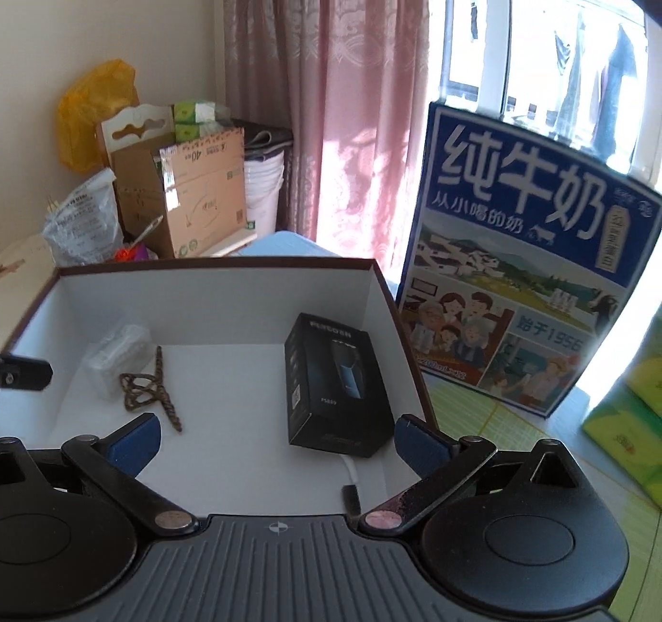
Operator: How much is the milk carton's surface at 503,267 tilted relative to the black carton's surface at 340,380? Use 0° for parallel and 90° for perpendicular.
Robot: 77°
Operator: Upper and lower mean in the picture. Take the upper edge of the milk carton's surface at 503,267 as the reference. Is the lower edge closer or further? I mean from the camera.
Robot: Further
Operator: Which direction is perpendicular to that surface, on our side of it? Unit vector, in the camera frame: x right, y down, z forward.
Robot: x=-0.40, y=0.55, z=-0.73
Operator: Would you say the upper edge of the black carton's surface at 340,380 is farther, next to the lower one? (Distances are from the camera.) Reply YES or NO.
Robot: YES
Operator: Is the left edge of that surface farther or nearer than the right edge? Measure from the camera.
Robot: Nearer
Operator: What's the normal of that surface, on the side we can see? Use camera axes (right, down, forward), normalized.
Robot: x=0.42, y=-0.75, z=-0.50
